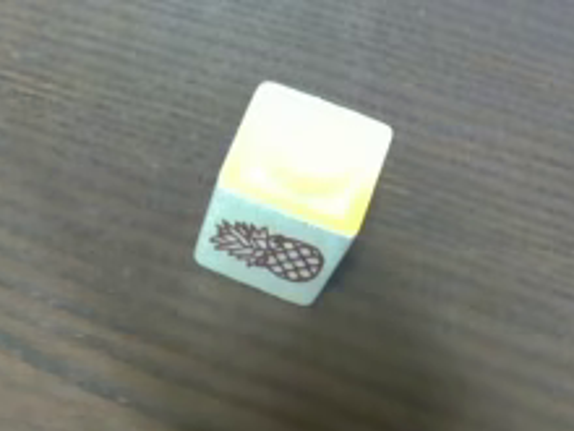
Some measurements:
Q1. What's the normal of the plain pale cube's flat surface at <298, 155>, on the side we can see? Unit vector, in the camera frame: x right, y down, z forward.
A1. x=0.20, y=-0.45, z=-0.87

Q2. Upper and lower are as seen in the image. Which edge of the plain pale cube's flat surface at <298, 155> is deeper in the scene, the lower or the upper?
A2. The upper edge

